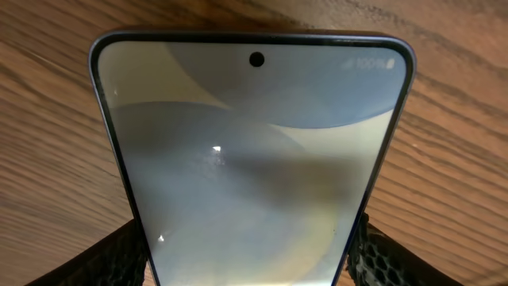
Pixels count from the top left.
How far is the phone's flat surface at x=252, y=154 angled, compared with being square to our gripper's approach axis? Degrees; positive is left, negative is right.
-2
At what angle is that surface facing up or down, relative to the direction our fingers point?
2° down
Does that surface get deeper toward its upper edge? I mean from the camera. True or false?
false
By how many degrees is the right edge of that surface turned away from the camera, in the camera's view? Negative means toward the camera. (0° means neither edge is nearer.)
1
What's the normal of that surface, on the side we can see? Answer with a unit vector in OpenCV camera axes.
(0.02, 0.47, -0.88)
